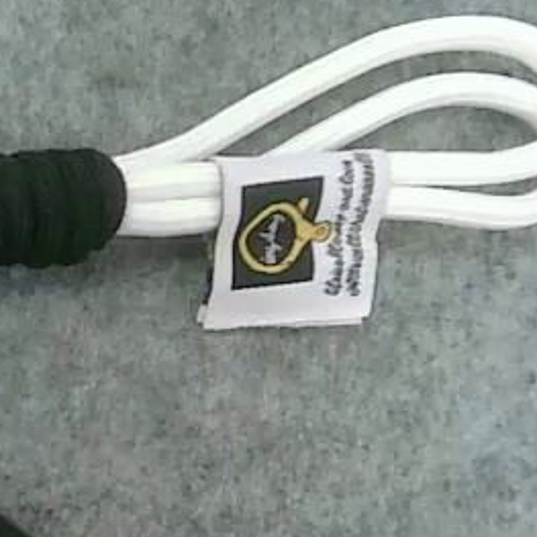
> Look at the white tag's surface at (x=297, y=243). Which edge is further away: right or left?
The right edge
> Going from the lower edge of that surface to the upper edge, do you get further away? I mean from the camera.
No
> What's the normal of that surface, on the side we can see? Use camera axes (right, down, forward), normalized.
(0.41, 0.23, -0.88)
